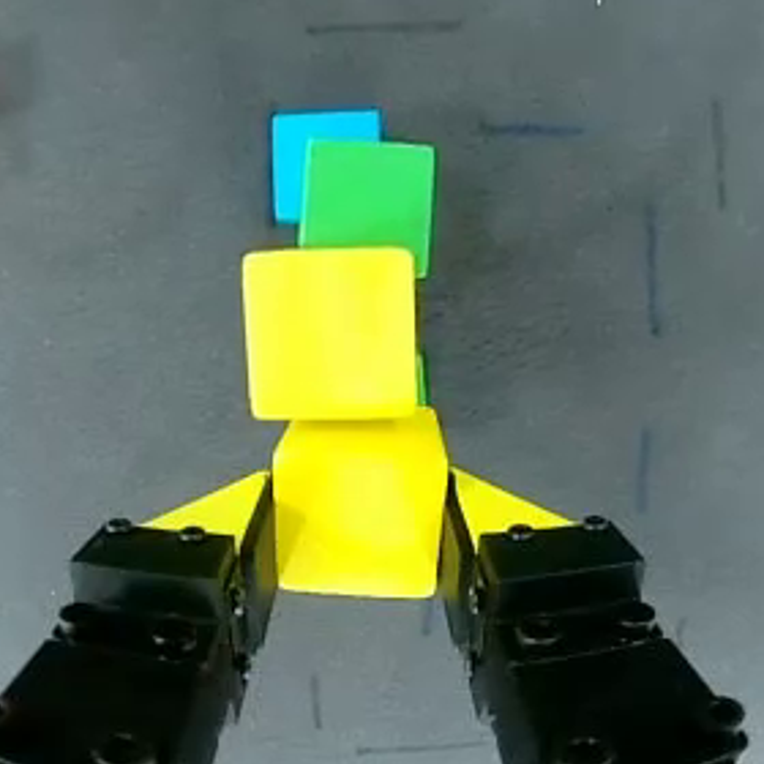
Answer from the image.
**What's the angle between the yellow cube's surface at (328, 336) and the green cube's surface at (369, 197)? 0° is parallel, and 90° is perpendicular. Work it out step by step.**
Normal (right, down, forward): [0.01, 0.25, -0.97]
Other normal: [0.01, 0.26, -0.97]
Result: 1°

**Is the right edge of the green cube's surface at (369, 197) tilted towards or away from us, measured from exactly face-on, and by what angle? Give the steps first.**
Normal (right, down, forward): [0.01, 0.26, -0.97]
Result: Towards by 1°

